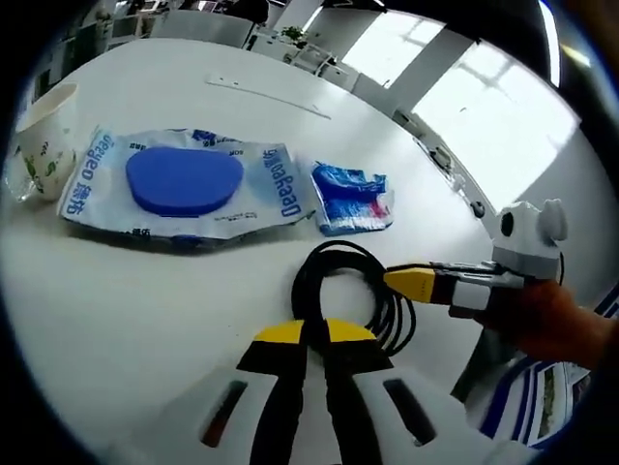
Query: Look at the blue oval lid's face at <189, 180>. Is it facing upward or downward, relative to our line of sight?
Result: Up.
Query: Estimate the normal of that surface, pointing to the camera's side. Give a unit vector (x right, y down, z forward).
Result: (0.48, -0.53, -0.70)
